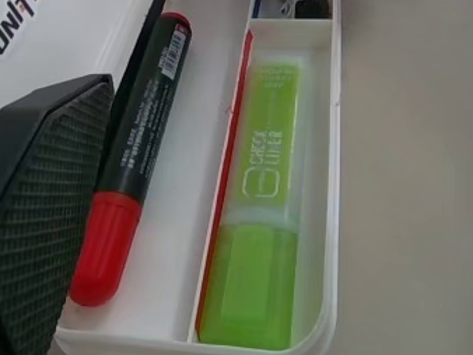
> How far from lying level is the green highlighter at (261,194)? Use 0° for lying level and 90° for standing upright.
4°
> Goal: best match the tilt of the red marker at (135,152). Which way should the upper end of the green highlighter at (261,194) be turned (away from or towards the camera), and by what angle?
Turn it towards the camera by 5°
